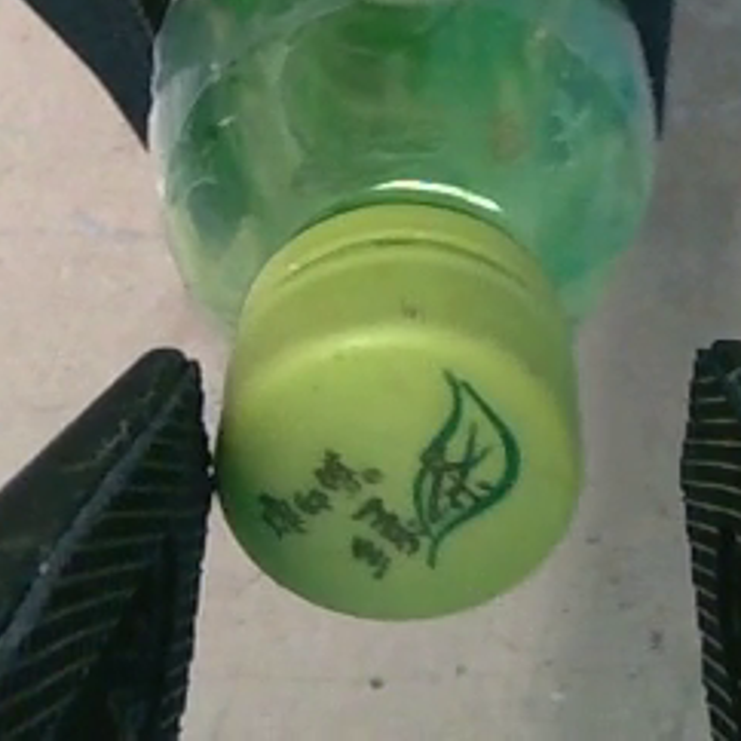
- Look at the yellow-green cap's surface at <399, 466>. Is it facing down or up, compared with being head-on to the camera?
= down
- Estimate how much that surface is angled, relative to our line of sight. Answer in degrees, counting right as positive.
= -1
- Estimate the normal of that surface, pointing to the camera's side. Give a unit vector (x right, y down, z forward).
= x=-0.03, y=0.57, z=-0.82
